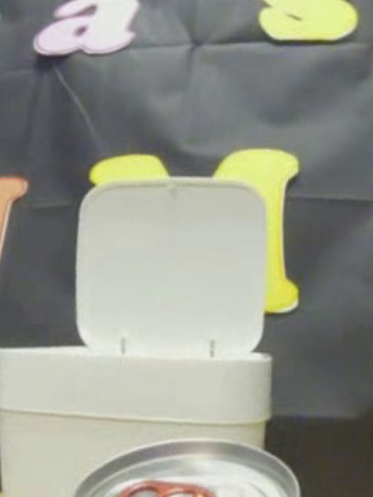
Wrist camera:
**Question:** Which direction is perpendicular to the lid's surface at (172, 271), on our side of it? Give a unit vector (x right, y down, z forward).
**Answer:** (-0.19, -0.12, -0.98)

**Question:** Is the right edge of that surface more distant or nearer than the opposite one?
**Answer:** nearer

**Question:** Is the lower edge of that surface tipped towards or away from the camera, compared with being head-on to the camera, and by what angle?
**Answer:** towards by 4 degrees

